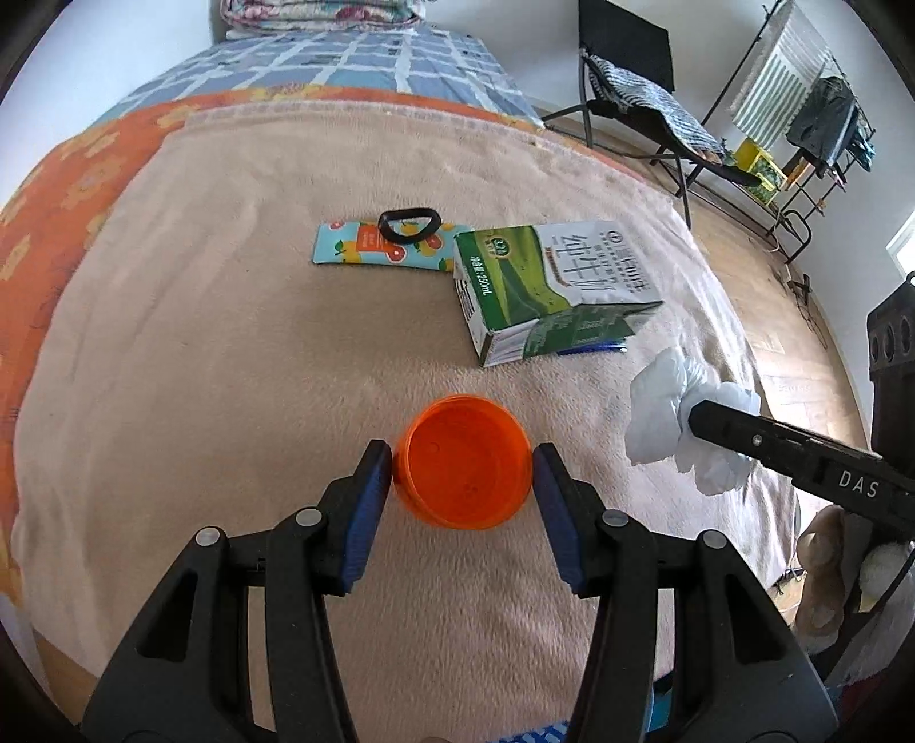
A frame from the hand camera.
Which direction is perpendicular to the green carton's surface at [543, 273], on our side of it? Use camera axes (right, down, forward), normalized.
(0.06, -0.40, -0.91)
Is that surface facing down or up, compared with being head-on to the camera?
up
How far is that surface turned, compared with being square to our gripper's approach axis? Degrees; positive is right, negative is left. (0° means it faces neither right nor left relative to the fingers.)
4
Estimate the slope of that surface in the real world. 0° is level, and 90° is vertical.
12°
